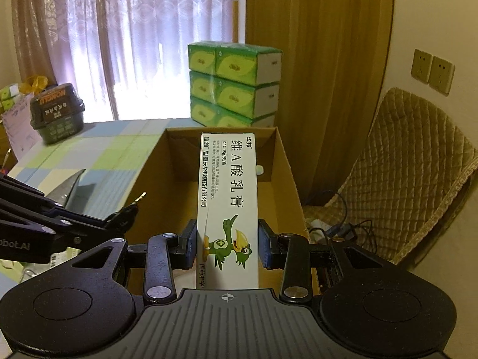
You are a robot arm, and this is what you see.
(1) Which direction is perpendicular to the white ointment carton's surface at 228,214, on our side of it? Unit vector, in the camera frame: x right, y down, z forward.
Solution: x=0.03, y=-0.35, z=-0.94
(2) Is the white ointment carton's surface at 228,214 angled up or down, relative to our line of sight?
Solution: Up
